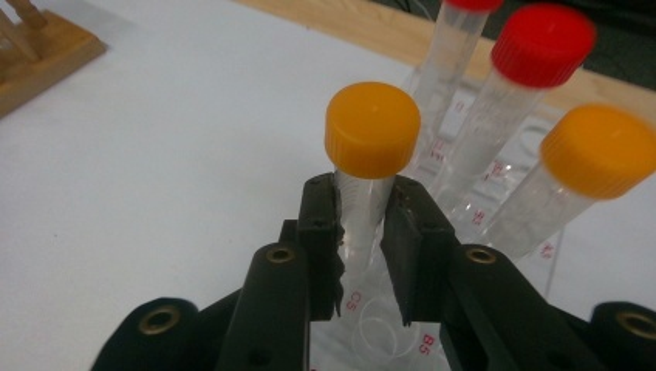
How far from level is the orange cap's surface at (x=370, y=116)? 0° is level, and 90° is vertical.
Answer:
2°
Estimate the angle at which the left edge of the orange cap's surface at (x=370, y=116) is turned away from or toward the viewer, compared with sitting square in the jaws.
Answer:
away from the viewer by 2°
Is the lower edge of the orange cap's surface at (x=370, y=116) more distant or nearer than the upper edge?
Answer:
nearer
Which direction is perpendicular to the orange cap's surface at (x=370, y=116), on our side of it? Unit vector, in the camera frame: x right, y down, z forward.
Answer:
x=-0.03, y=-0.50, z=-0.86
